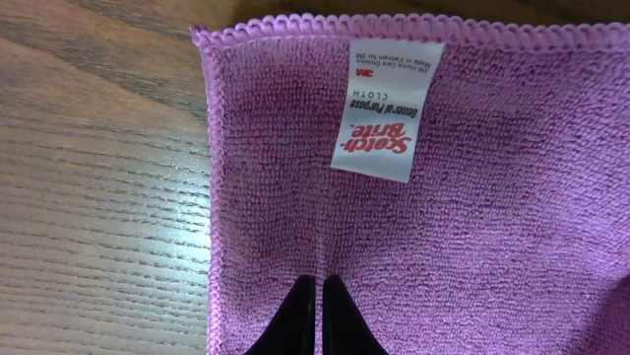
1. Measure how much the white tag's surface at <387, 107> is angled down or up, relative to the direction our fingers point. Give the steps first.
Normal (right, down, forward): [0.04, 0.29, -0.95]
Fingers: [0.01, -0.44, 0.90]
Result: 9° up.
